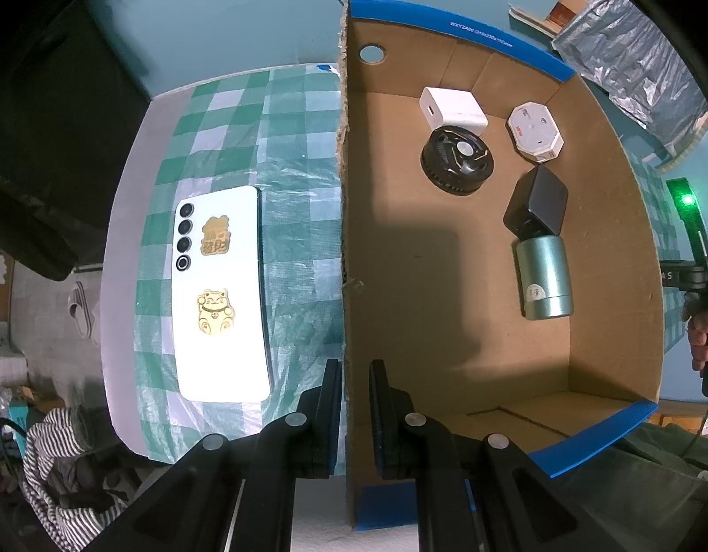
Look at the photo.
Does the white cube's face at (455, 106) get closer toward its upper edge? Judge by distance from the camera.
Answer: No
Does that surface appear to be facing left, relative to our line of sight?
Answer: No
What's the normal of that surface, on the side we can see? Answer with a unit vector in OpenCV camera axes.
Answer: x=0.08, y=-0.17, z=-0.98
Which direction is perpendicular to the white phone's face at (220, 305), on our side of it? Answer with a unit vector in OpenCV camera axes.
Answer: x=0.07, y=-0.18, z=-0.98
